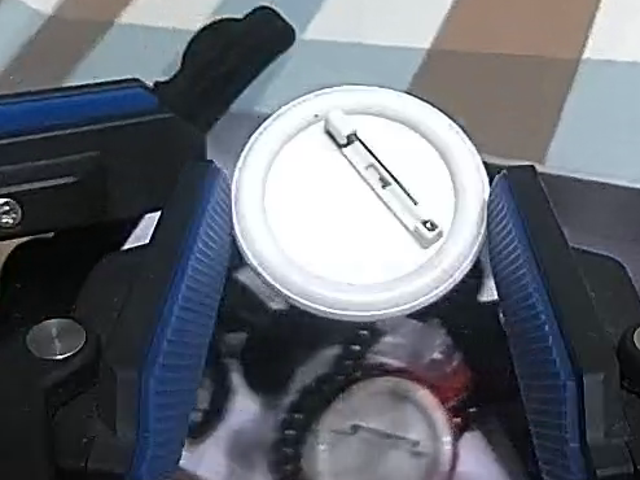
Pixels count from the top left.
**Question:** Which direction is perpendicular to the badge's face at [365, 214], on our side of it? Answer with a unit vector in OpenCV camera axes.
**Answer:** [-0.06, -0.35, -0.93]

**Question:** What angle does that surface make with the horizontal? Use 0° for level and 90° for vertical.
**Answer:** 23 deg.

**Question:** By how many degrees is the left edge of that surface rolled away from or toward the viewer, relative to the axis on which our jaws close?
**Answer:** 1 deg away from the viewer.

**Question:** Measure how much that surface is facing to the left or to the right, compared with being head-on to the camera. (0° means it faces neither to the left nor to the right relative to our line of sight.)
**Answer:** 0 deg.

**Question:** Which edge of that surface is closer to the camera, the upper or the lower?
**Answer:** The lower edge.

